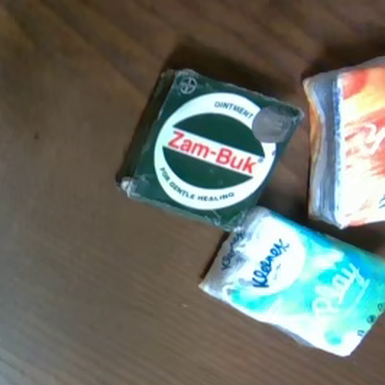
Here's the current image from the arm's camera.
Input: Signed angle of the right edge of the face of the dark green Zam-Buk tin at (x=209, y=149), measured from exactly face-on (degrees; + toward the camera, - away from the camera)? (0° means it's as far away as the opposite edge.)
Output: -22
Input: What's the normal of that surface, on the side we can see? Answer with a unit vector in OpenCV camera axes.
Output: [0.36, 0.10, -0.93]
